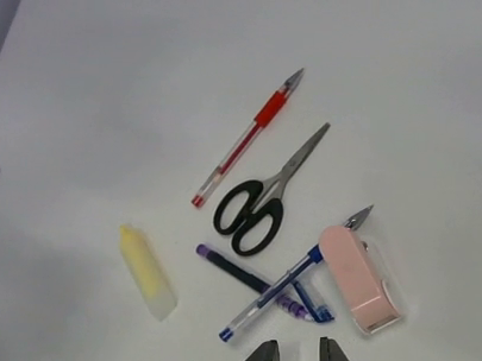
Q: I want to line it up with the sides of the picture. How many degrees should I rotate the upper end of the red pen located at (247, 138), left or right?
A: turn it left by 39°
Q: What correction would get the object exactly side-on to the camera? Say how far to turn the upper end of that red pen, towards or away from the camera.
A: turn it away from the camera by 6°
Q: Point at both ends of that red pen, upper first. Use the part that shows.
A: (303, 69) and (193, 204)
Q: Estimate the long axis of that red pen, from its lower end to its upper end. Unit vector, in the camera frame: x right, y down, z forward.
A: x=0.63, y=-0.76, z=-0.17
